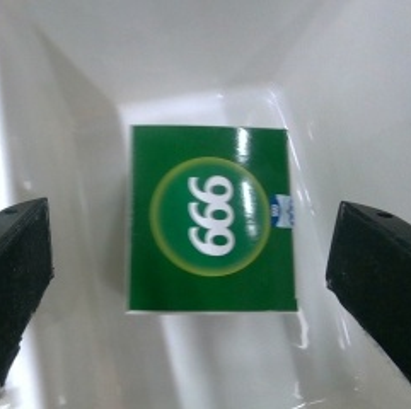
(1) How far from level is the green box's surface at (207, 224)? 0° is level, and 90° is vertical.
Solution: 2°
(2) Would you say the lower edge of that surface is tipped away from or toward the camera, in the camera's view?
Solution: toward
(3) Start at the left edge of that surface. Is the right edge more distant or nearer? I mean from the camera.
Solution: more distant
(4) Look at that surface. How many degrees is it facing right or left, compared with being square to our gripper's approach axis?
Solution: 1° right
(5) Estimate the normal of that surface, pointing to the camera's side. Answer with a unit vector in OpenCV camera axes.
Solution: [0.16, -0.19, -0.97]
